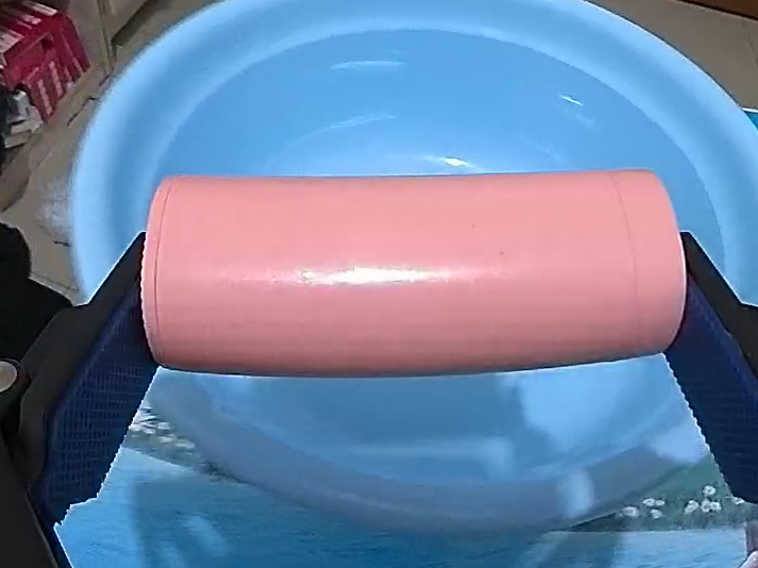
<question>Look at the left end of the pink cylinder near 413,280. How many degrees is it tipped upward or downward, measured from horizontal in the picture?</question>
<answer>1 degree downward</answer>
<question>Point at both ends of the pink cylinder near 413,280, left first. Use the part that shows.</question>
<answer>140,272 and 685,262</answer>
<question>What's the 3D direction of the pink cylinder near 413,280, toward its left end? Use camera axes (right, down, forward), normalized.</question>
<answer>(-1.00, 0.01, 0.02)</answer>
